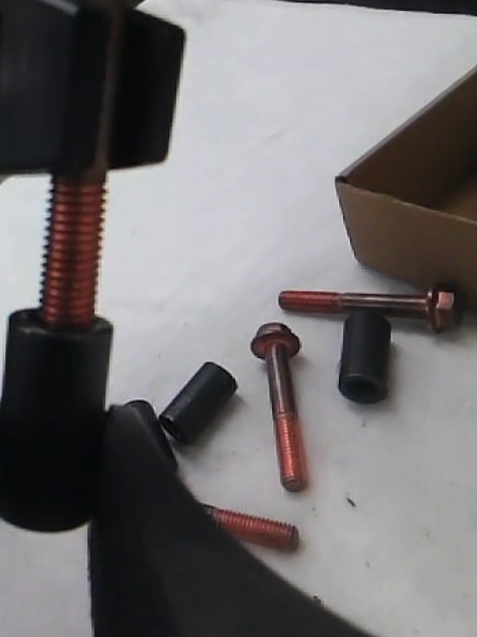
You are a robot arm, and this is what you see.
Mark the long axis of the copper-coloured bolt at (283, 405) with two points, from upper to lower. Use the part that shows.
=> (271, 323) and (297, 491)
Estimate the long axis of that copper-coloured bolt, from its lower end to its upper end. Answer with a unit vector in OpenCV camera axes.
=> [-0.07, -0.73, 0.68]
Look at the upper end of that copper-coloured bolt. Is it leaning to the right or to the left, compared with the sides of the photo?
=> to the left
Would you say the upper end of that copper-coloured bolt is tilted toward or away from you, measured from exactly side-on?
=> away from me
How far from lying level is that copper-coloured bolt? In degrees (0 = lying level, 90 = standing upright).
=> 2°
